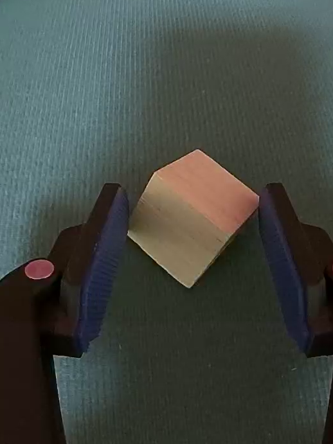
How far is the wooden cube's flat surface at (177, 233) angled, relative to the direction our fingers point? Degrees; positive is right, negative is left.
-27
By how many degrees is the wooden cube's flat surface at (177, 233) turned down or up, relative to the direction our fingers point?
Up by 9°
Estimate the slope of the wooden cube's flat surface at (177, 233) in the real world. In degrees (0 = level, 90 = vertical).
56°
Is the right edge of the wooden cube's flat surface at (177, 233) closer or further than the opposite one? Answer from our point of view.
Closer
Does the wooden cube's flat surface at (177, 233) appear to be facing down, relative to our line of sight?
Yep
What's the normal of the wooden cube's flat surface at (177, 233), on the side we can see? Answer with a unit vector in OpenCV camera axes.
[-0.51, 0.38, -0.77]
